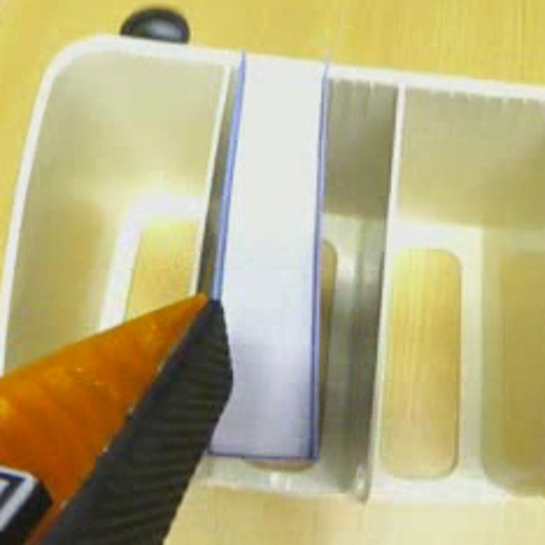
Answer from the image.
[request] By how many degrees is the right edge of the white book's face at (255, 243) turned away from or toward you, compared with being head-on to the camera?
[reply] Away from me by 2°
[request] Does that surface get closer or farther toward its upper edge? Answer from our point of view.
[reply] Farther
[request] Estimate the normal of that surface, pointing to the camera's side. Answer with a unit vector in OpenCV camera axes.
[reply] x=0.05, y=-0.31, z=-0.95
